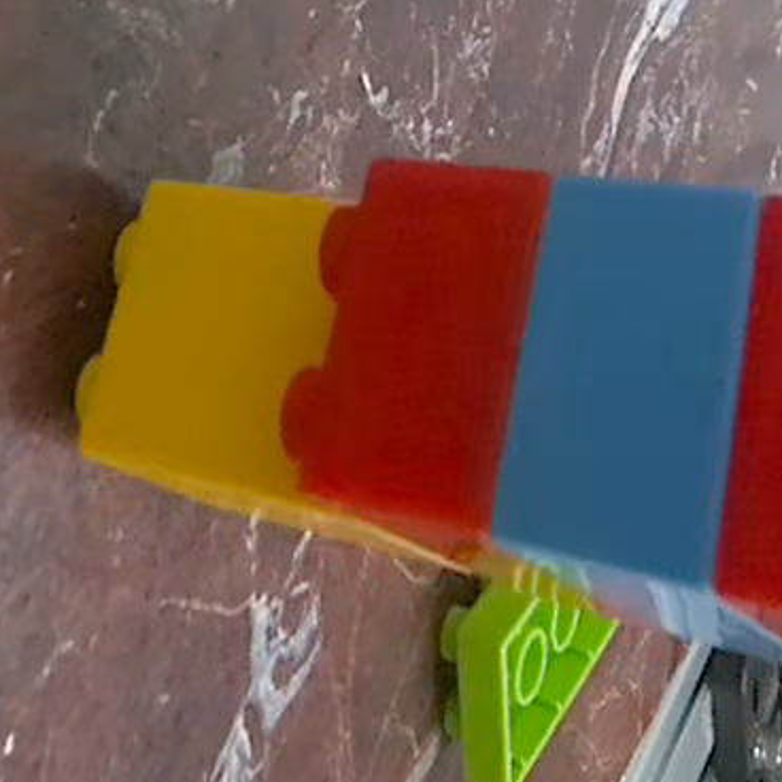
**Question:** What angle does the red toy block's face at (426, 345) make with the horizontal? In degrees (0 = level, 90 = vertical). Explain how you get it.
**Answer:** Normal (right, down, forward): x=-0.49, y=-0.15, z=-0.86
Up: x=0.86, y=0.20, z=-0.46
Result: 87 degrees

